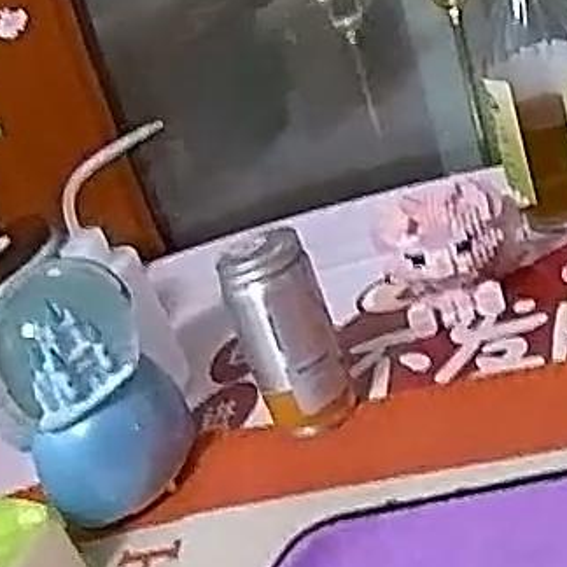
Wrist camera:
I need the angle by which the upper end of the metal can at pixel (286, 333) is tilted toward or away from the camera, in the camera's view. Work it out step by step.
Ends: upper (252, 235); lower (323, 430)
Axis, lower to upper (right, down, forward): [-0.35, -0.89, -0.30]
Result: Toward the camera by 20 deg.
